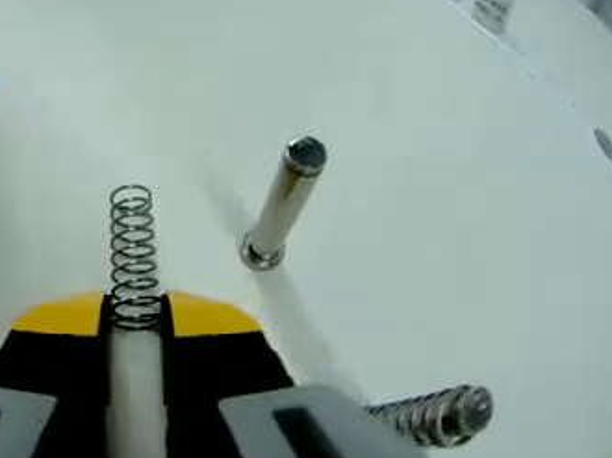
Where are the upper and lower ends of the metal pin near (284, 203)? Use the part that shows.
(313, 138) and (251, 267)
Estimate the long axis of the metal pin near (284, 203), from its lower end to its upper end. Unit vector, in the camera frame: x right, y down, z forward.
[0.30, -0.47, -0.83]
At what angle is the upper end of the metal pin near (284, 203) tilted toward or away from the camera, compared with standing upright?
0°.
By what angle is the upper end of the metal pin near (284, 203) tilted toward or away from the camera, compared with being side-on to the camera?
57° toward.
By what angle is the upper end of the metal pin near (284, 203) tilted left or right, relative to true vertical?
0°.
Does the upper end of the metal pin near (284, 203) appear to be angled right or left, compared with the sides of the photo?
Right.
